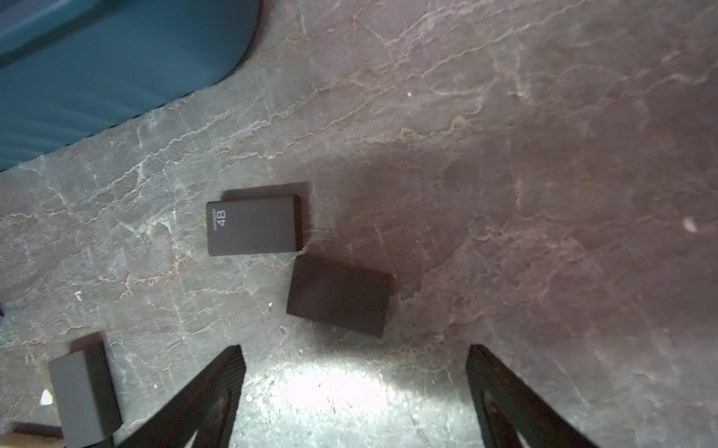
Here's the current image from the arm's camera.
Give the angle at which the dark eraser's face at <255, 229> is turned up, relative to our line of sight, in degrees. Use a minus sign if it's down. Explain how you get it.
Normal (right, down, forward): (-0.13, 0.03, -0.99)
Result: -3
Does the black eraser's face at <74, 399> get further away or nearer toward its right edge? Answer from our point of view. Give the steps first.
Normal (right, down, forward): (-0.13, -0.01, -0.99)
Result: nearer
